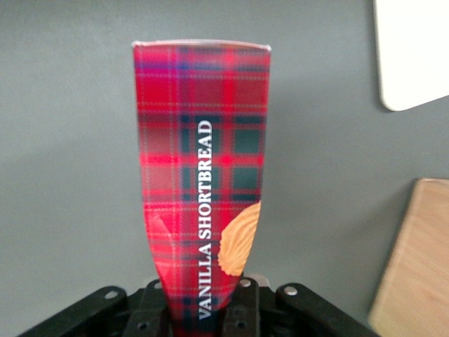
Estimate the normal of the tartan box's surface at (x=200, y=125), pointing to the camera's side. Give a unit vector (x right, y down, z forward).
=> x=0.04, y=0.29, z=-0.96
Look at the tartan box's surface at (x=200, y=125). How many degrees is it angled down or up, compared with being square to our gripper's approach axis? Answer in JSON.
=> {"direction": "down", "degrees": 8}
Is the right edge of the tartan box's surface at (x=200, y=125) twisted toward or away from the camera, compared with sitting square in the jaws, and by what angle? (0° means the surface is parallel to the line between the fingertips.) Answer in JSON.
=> {"direction": "away", "degrees": 2}
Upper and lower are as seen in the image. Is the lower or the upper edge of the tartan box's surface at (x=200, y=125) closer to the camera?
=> upper
